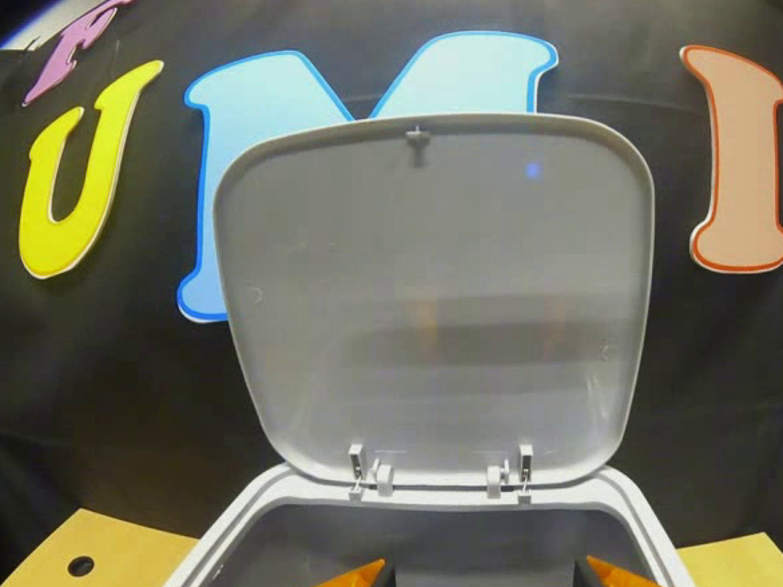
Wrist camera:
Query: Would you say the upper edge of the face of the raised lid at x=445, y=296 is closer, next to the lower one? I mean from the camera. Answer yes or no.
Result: yes
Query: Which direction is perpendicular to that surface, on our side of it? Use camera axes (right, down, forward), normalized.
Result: (-0.22, 0.22, -0.95)
